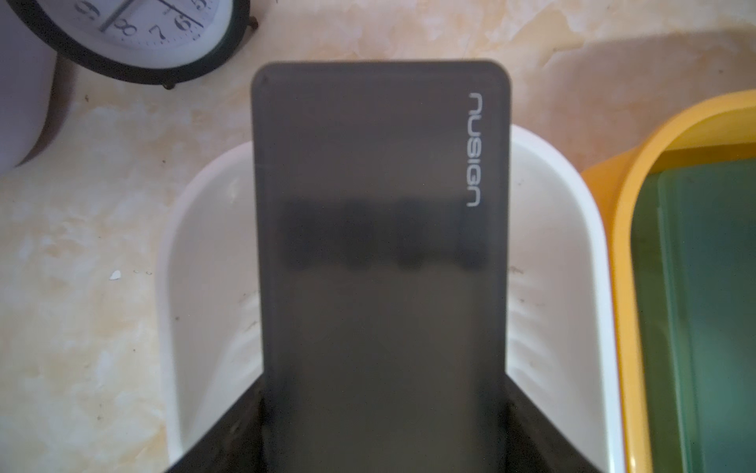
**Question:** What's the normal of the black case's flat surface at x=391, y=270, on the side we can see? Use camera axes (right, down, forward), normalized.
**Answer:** [0.00, 0.07, -1.00]

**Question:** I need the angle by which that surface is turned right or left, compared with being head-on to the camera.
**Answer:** Right by 3°

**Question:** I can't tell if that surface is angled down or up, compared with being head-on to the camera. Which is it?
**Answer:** Down

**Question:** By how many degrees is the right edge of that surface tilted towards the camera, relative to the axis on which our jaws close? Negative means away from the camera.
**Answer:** -1

